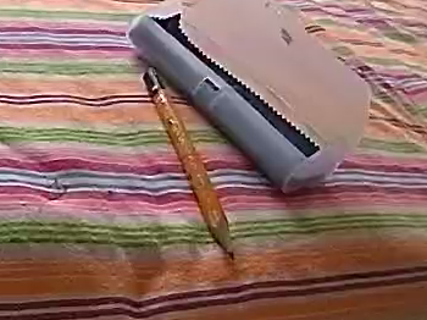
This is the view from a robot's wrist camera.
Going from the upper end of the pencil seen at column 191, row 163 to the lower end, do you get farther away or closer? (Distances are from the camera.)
closer
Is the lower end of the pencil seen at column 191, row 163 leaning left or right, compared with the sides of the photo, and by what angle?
right by 25°
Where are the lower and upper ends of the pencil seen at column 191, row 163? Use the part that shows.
column 231, row 259 and column 145, row 70
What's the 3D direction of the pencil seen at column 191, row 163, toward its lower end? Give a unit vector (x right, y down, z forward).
x=0.35, y=0.62, z=-0.70
